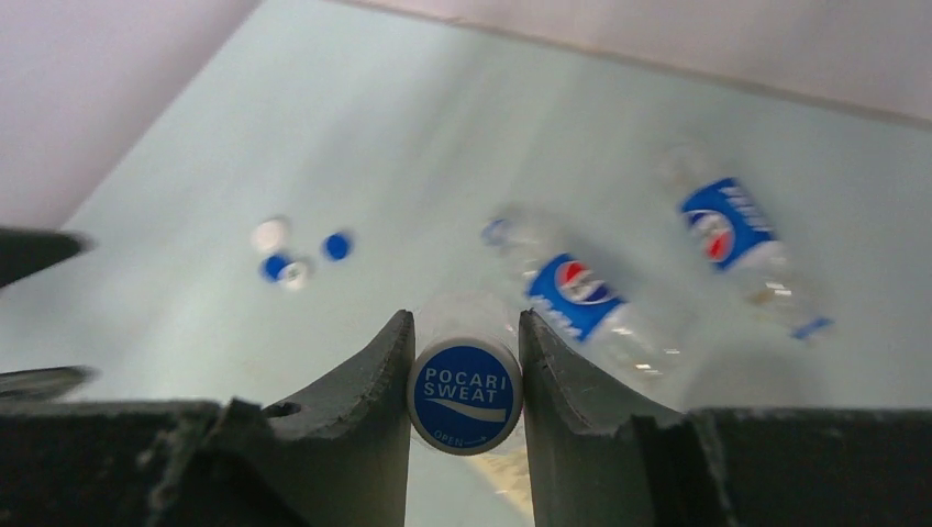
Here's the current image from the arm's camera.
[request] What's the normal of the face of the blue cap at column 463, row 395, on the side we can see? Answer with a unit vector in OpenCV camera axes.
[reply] x=-0.03, y=-0.22, z=-0.97
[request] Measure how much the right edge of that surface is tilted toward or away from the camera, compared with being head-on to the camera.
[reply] 2° toward the camera
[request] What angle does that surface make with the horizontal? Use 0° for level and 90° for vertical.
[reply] 15°
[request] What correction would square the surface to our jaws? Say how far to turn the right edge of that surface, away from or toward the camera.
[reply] 0°
